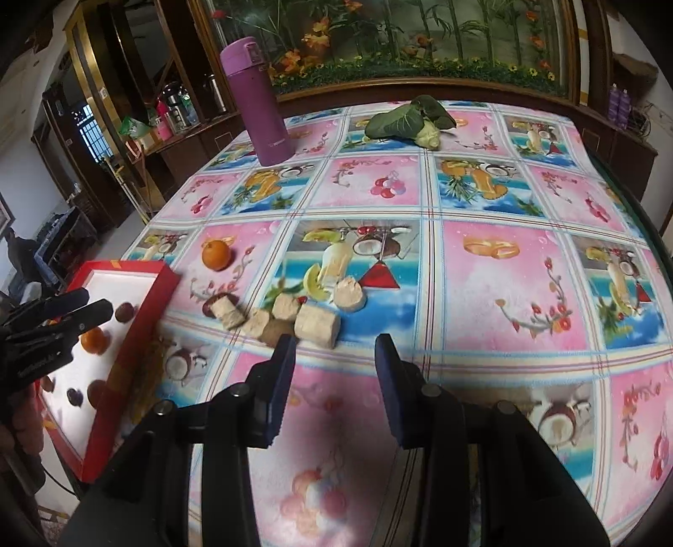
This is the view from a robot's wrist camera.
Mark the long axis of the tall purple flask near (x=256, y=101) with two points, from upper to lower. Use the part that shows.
(x=231, y=42) and (x=281, y=162)
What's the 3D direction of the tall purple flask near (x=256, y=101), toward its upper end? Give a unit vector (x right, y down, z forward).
(-0.24, -0.61, -0.75)
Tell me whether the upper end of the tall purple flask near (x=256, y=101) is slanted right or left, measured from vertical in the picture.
left
